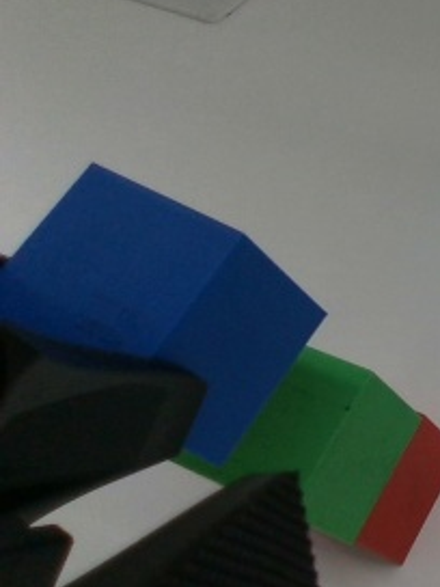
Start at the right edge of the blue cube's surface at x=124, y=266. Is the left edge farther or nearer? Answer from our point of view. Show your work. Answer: Normal (right, down, forward): x=-0.40, y=-0.36, z=-0.84
Result: Farther.
